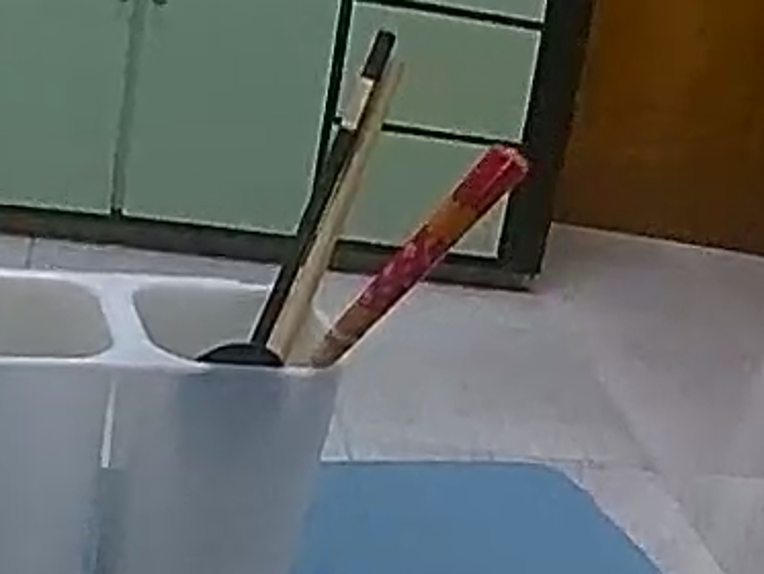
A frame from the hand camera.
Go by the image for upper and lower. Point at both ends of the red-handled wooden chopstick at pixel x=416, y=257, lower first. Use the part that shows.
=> x=312, y=364 and x=517, y=148
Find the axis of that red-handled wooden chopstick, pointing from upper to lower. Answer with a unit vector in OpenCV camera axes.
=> [-0.62, 0.64, 0.46]
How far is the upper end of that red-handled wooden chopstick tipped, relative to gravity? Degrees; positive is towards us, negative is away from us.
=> 11
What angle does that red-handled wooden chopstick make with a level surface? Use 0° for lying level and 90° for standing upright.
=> 60°
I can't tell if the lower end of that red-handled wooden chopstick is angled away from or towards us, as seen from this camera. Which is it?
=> Away
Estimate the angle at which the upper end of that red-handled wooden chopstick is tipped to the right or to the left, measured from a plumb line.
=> Right by 29°
